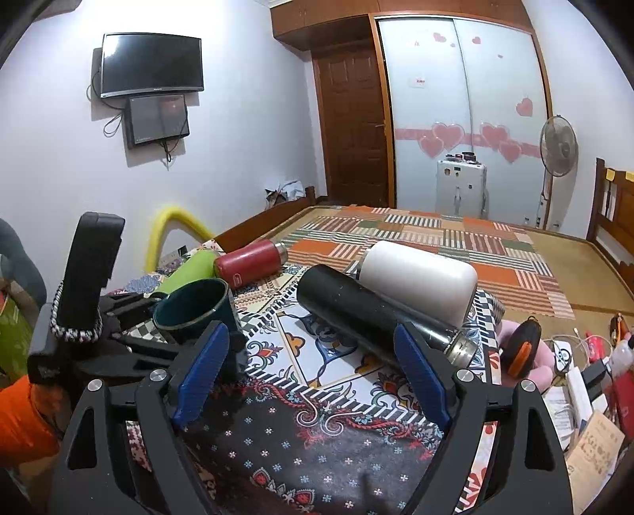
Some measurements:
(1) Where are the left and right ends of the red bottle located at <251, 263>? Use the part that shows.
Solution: <217, 278> and <286, 248>
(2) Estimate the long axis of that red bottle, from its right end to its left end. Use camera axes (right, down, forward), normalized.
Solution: (-0.76, 0.36, -0.54)
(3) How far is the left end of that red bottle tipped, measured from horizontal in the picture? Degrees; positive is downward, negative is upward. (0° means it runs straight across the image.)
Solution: 23
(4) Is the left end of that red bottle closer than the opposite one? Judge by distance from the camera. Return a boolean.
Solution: True
